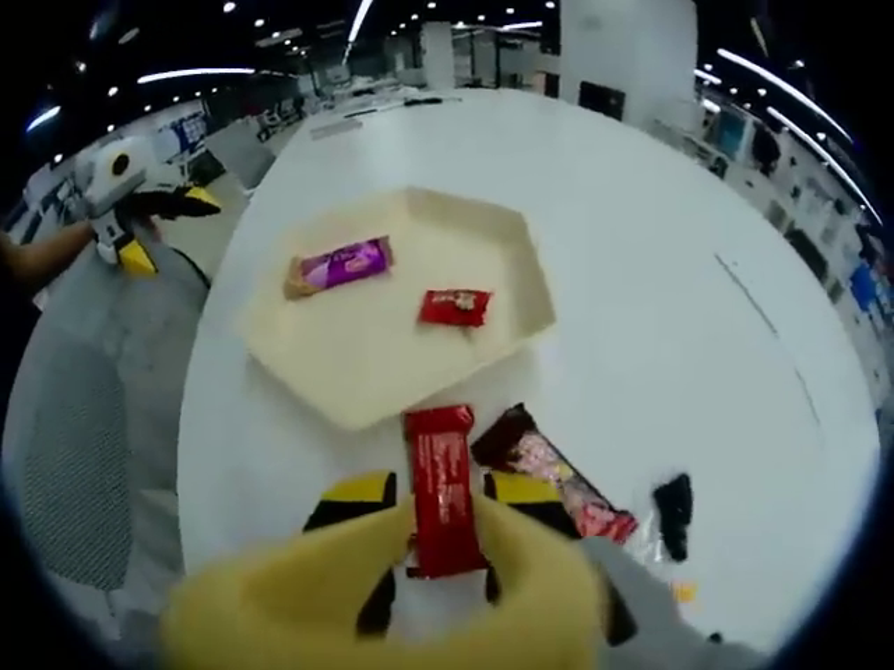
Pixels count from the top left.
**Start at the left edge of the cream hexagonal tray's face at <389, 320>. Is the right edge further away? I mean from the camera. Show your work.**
Normal (right, down, forward): (-0.07, -0.59, -0.80)
Result: nope

